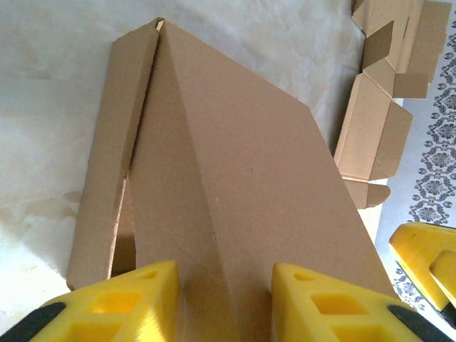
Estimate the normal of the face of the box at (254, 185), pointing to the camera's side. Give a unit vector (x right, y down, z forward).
[0.67, -0.46, -0.57]
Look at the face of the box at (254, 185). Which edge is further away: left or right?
Right.
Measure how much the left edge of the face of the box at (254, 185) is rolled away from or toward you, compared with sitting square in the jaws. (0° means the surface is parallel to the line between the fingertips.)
42 deg toward.
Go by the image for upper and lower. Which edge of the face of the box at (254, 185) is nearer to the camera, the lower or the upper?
Lower.
